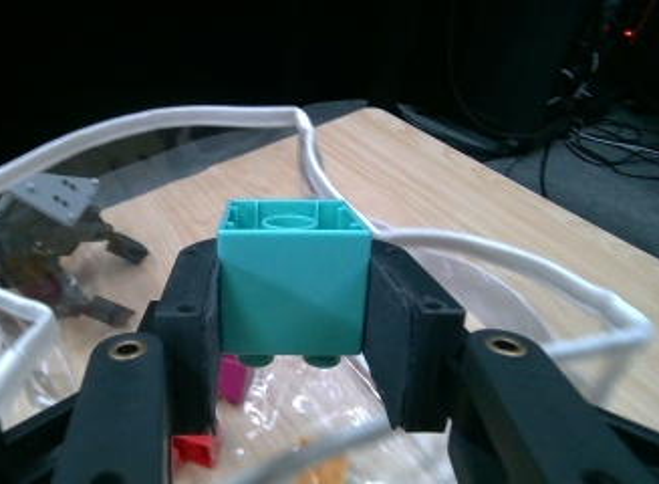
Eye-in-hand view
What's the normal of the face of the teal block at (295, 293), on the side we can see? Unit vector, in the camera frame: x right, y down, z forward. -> (0.15, 0.22, -0.96)
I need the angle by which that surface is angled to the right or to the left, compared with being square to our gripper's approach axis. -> 2 deg left.
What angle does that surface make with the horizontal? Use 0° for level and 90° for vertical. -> 59 deg.
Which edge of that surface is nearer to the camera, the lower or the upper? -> Upper.
